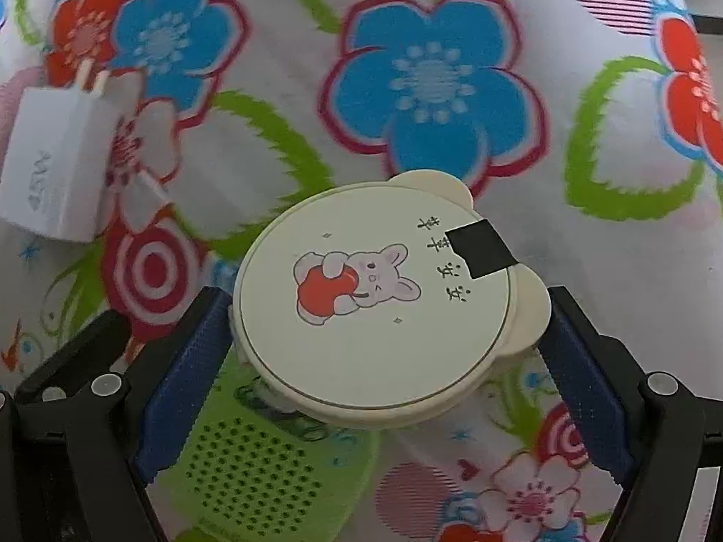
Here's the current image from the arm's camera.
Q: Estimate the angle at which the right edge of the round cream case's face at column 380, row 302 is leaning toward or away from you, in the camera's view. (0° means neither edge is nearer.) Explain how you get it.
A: Normal (right, down, forward): x=-0.11, y=-0.45, z=-0.88
Result: Toward me by 5°.
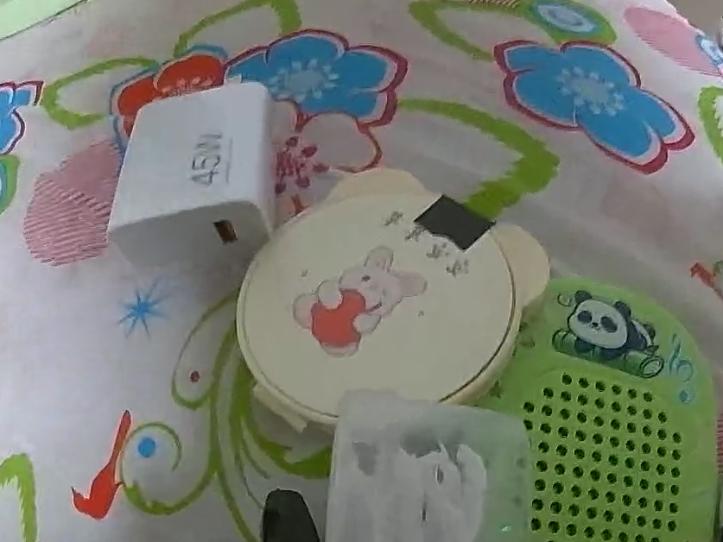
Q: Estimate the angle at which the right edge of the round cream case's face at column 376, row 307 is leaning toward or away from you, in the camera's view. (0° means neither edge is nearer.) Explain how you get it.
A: Normal (right, down, forward): x=-0.16, y=-0.56, z=-0.81
Result: Toward me by 9°.
